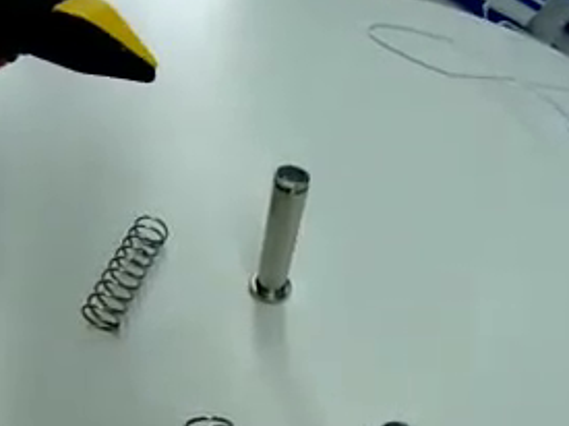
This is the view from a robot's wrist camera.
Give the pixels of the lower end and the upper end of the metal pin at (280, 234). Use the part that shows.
(266, 302) and (293, 166)
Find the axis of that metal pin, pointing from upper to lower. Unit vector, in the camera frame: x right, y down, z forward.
(-0.15, 0.73, 0.66)
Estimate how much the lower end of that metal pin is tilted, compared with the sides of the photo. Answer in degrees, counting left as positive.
11
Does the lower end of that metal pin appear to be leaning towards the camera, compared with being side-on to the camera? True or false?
False.
